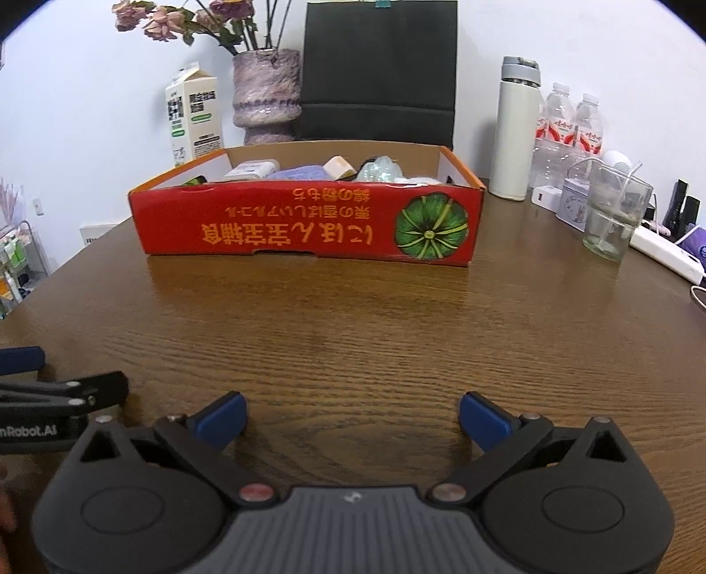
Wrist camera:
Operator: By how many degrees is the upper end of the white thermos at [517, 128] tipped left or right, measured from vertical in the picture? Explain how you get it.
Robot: Ends: upper [522, 57]; lower [507, 200]
Result: 6 degrees right.
